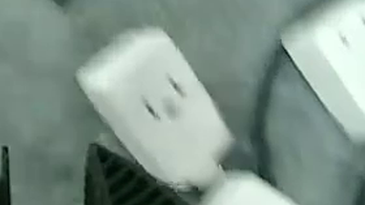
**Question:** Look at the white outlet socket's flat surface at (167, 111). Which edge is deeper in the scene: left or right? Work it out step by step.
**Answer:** Normal (right, down, forward): (0.50, -0.07, -0.87)
Result: right

